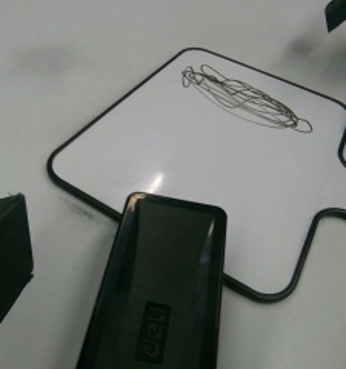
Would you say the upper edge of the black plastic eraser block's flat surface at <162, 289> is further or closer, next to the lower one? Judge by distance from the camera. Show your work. Normal (right, down, forward): (0.12, -0.62, -0.78)
Result: further
